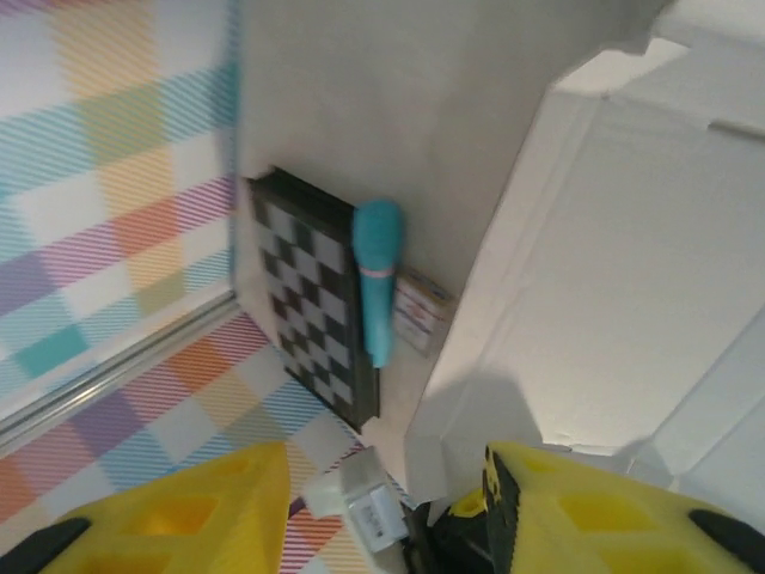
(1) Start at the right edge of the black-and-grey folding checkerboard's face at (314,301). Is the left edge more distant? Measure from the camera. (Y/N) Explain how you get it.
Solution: Normal (right, down, forward): [-0.68, 0.48, -0.55]
Result: Y
